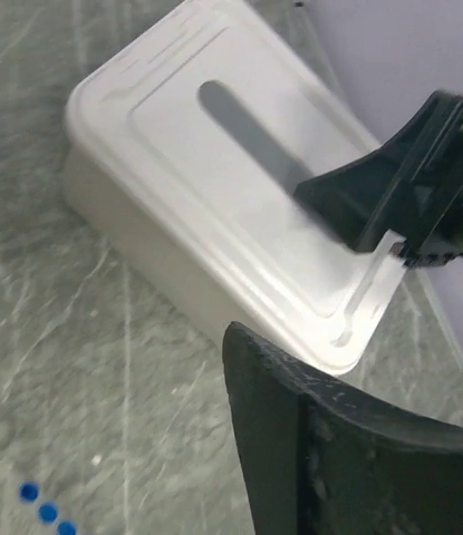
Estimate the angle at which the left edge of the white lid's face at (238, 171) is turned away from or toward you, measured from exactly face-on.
36° toward me.
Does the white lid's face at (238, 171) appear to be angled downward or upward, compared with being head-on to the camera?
Upward.
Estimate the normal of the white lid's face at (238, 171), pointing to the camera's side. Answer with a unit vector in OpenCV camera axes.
[0.54, -0.26, -0.80]
